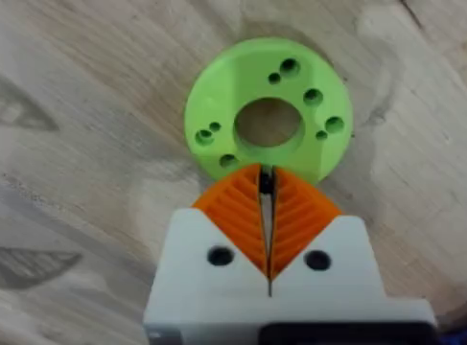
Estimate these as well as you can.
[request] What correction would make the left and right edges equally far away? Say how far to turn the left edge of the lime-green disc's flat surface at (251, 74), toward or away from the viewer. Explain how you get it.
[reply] Normal (right, down, forward): x=-0.05, y=0.52, z=-0.85
Result: turn it toward the viewer by 1°
